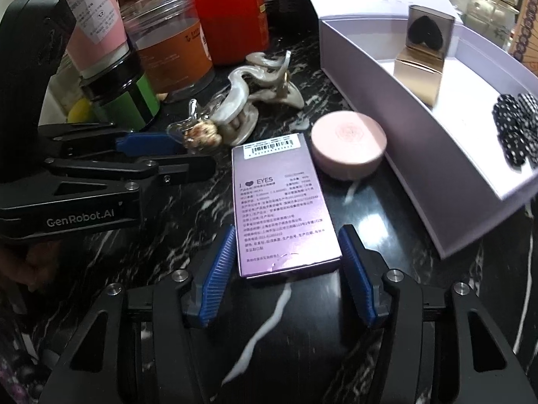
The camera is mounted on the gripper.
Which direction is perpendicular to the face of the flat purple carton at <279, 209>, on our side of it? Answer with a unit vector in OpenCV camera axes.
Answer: [-0.16, -0.52, -0.84]
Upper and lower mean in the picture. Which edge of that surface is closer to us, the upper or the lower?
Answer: lower
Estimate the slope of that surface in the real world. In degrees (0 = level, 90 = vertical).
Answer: 1°
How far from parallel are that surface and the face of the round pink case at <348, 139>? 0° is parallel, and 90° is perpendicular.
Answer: 2°
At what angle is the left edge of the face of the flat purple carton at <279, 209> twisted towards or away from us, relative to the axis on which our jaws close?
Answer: 6° away
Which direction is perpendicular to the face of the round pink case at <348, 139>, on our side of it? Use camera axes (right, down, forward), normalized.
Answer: [-0.19, -0.50, -0.84]
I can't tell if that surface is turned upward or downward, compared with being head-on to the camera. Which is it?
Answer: up
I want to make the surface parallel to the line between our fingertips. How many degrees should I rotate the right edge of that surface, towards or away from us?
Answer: turn it 7° away from us
